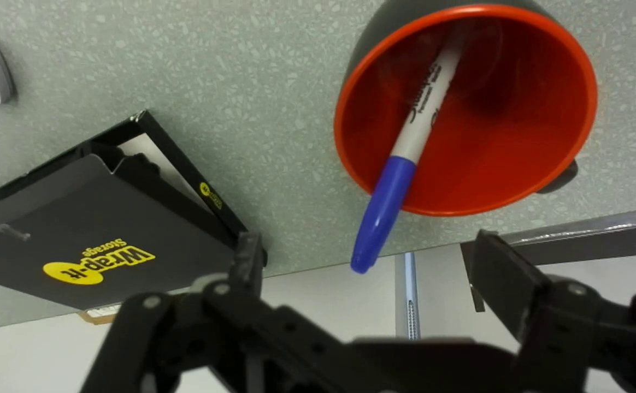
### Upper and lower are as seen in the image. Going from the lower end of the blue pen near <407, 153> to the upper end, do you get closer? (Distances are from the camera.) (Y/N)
N

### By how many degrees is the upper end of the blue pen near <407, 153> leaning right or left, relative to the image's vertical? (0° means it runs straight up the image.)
Right by 24°.

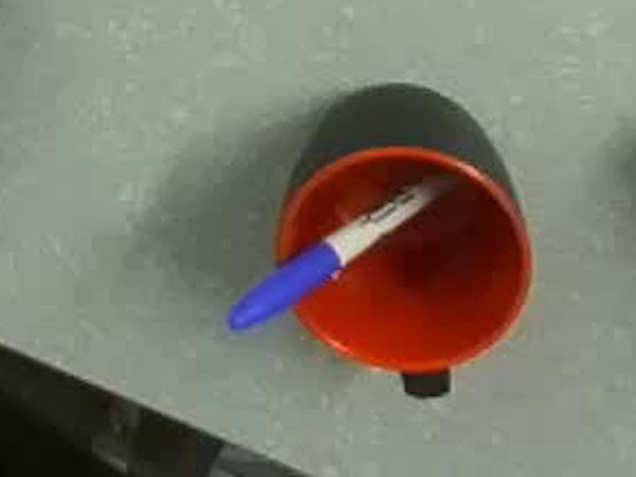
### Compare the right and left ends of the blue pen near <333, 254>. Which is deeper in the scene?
The right end.

